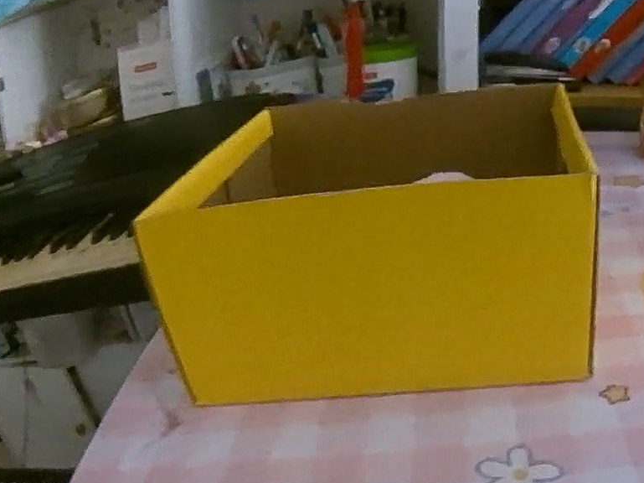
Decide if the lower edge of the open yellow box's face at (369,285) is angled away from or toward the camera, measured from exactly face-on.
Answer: away
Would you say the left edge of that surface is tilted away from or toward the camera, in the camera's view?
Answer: away
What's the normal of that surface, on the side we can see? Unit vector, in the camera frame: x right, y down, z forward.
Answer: (-0.22, 0.44, -0.87)
